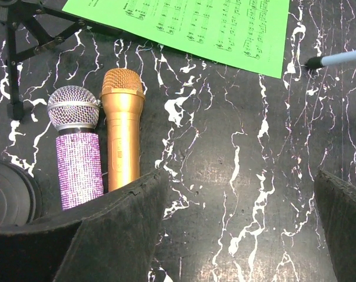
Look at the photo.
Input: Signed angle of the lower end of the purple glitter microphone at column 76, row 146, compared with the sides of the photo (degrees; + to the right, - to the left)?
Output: 6
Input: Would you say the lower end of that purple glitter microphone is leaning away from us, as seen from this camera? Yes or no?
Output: No.
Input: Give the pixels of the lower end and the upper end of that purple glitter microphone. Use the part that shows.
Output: column 83, row 205 and column 70, row 85
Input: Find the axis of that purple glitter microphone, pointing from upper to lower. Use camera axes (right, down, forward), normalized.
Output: [0.14, 0.98, -0.15]
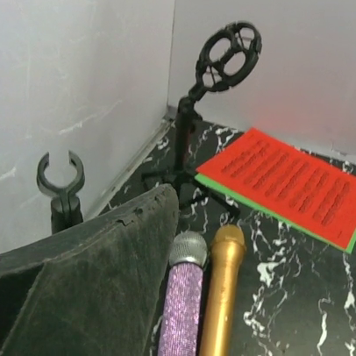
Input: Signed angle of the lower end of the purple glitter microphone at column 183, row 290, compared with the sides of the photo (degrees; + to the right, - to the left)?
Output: -7
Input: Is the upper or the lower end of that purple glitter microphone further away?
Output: The upper end.
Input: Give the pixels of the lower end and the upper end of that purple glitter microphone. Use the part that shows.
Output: column 175, row 355 and column 190, row 231
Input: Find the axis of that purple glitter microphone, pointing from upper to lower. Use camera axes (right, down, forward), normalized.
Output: [-0.11, 0.66, -0.75]
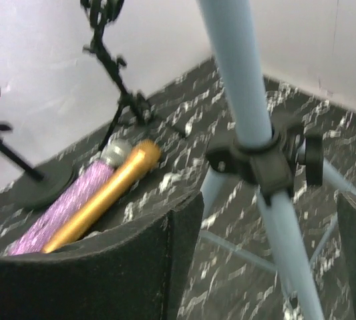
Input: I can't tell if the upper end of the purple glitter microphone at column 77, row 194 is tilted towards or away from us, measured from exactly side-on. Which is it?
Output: Away from us.
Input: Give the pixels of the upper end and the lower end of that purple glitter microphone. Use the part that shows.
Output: column 127, row 142 and column 15, row 258
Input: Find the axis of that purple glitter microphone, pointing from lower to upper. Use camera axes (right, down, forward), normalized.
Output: [0.56, -0.74, 0.38]
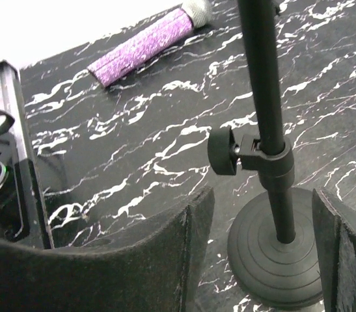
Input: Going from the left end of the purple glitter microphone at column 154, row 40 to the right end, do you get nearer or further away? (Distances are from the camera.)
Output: Further away.
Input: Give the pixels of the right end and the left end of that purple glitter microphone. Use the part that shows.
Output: column 211, row 5 and column 94, row 77
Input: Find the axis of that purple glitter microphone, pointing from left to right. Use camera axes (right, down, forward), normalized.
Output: [0.74, -0.66, 0.16]
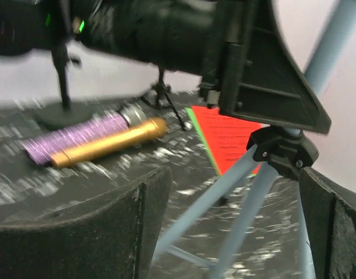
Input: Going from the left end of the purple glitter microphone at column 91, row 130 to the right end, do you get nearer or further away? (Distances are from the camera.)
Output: Further away.
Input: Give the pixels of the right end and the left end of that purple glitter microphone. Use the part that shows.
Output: column 143, row 112 and column 26, row 152
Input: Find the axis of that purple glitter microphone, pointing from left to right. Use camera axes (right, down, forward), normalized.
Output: [0.72, -0.36, 0.59]
